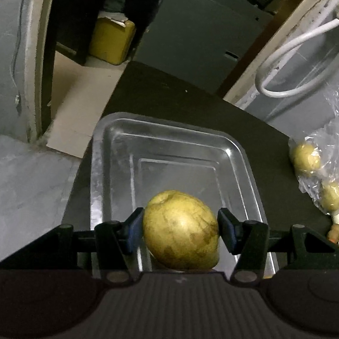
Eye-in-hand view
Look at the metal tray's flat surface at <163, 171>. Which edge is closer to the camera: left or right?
the left edge
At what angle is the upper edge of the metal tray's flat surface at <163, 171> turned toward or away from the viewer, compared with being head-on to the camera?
31° away from the viewer
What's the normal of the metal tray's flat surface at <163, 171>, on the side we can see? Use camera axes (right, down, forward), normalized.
[0.41, -0.49, -0.77]
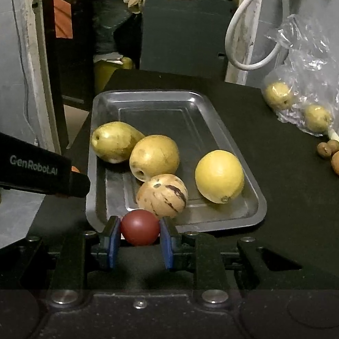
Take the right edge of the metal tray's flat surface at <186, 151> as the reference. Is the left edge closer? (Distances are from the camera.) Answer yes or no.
yes
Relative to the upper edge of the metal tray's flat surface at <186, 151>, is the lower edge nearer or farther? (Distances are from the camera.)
nearer
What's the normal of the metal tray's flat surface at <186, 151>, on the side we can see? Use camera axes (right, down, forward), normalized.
[0.12, -0.72, -0.68]
